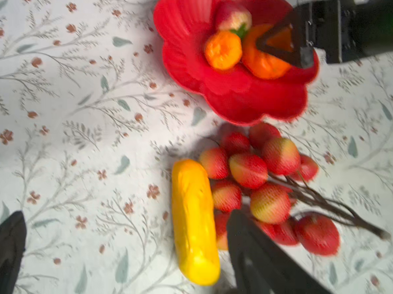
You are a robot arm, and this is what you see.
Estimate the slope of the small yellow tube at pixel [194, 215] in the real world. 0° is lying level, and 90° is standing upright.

1 degree

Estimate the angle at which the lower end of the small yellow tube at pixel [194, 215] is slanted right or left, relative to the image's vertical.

4 degrees right

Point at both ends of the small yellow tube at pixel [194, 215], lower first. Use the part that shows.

[199, 285] and [190, 159]

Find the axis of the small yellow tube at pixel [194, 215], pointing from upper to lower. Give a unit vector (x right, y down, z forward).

(0.06, 0.98, -0.19)

